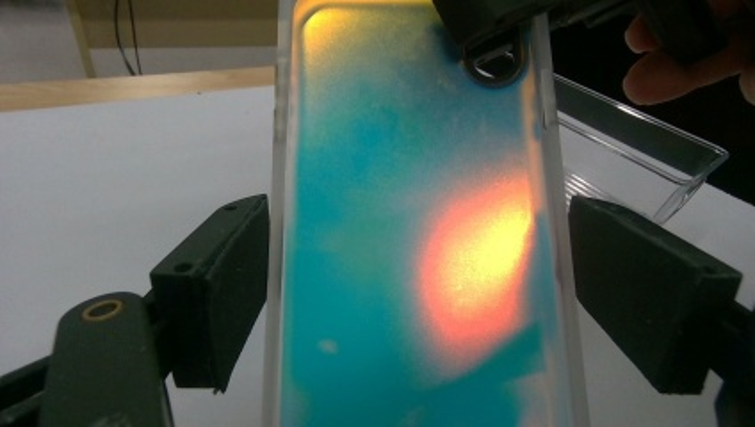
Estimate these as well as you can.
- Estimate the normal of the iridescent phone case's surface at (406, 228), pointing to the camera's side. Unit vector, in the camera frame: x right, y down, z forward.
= x=-0.02, y=-0.24, z=-0.97
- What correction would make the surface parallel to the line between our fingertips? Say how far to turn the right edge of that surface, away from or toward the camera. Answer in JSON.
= {"turn": "away", "degrees": 1}
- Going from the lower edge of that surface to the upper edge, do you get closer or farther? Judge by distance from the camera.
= farther
